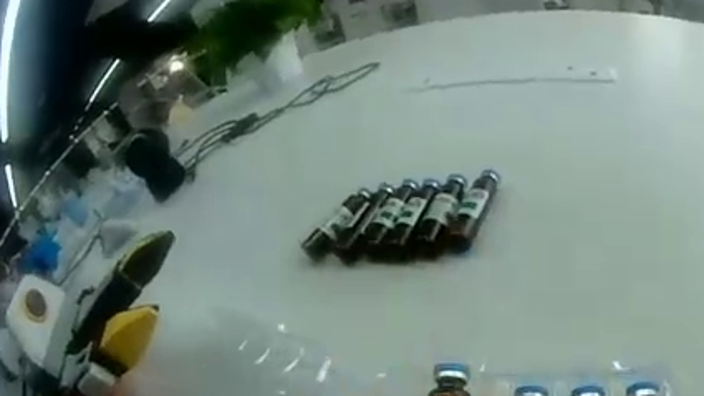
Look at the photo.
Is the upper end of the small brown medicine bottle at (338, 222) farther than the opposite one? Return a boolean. true
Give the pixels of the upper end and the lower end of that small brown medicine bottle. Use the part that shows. (370, 191) and (308, 255)
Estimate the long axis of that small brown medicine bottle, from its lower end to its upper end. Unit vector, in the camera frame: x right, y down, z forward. [0.68, -0.67, 0.29]
